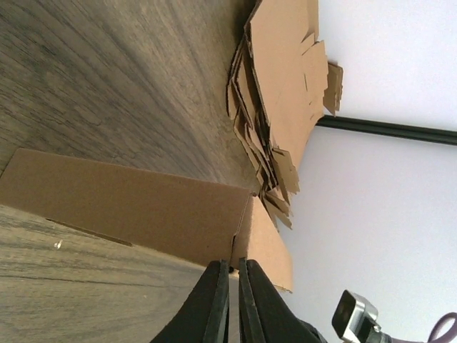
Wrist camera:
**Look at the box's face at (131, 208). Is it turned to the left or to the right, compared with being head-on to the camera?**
left

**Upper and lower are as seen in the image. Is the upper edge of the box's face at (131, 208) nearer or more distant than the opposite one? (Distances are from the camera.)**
more distant

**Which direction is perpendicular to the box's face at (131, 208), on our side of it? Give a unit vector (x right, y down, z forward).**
[-0.27, -0.41, -0.87]

